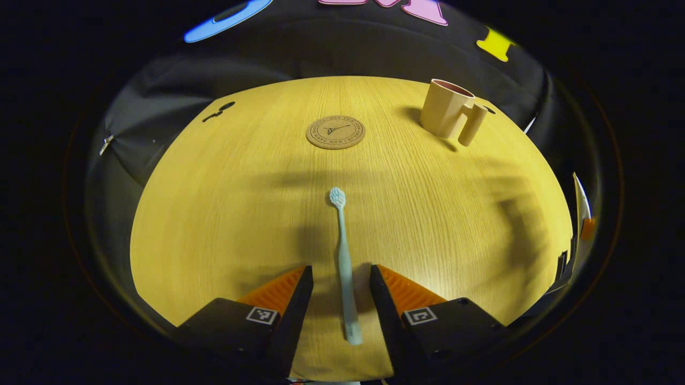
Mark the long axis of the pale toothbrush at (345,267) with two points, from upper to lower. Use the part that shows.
(338,186) and (353,345)

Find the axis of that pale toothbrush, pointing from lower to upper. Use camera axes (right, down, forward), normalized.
[-0.08, -0.85, 0.52]

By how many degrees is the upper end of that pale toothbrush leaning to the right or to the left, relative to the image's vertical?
To the left by 5°.

